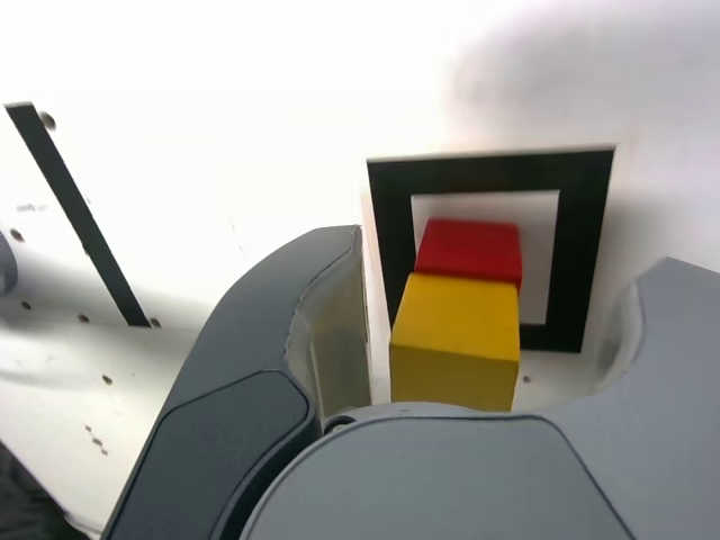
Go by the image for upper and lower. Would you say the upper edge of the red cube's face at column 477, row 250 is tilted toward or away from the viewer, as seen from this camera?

away

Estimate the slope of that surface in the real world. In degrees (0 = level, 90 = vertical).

88°

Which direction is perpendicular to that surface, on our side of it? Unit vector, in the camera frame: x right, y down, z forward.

x=-0.04, y=-0.81, z=-0.59

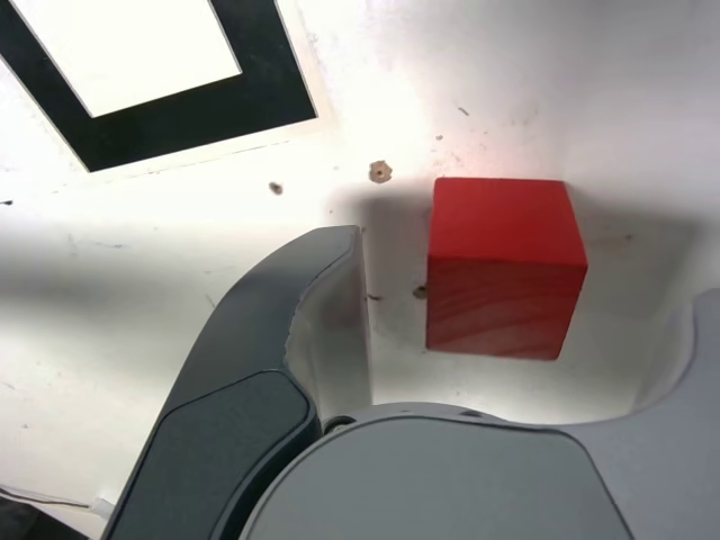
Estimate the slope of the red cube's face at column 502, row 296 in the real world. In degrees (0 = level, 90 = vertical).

4°

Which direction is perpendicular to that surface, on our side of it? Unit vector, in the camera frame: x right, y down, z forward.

x=-0.20, y=0.62, z=-0.76

